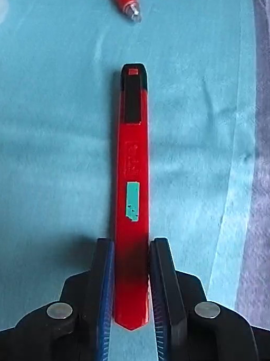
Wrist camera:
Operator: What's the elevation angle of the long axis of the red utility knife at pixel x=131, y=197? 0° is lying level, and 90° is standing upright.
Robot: 1°.
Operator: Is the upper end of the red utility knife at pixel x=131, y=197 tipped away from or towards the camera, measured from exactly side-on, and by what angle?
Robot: Away by 23°.
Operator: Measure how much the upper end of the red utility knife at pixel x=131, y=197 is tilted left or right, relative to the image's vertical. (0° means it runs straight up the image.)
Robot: Right by 1°.
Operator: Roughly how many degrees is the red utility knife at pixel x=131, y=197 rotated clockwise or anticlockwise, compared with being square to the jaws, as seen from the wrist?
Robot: Clockwise by 1°.
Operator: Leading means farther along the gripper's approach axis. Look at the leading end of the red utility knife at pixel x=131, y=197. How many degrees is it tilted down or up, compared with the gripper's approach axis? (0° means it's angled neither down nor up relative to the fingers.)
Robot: Up by 50°.
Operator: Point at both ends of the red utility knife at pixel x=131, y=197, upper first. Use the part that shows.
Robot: x=134, y=64 and x=129, y=330
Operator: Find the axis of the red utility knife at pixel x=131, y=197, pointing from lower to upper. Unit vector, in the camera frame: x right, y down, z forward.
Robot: x=0.01, y=-0.93, z=0.37
